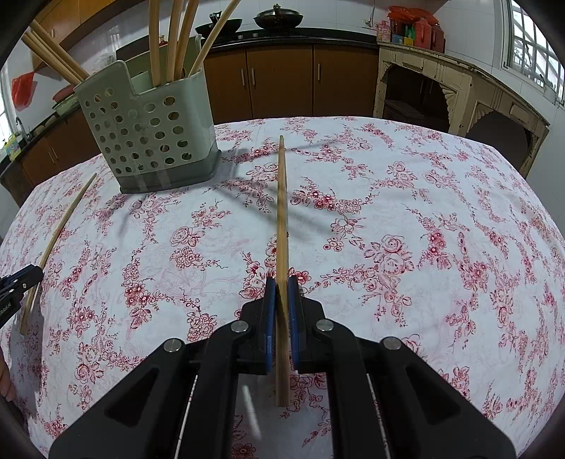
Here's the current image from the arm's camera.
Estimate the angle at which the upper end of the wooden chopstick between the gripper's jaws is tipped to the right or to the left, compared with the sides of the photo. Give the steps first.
Ends: upper [282, 135]; lower [283, 406]
Result: 0°.
